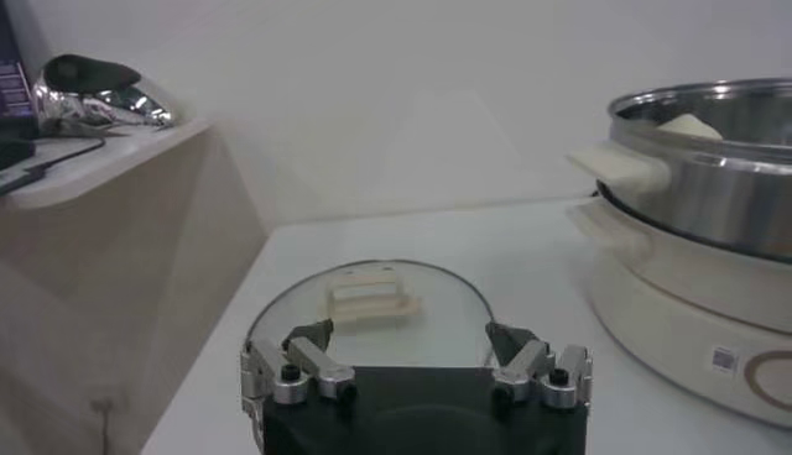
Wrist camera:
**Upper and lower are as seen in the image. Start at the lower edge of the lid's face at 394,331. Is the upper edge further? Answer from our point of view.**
yes

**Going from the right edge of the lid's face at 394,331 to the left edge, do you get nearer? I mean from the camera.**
no

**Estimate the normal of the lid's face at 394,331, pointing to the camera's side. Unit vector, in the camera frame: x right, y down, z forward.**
[-0.10, -0.87, -0.48]

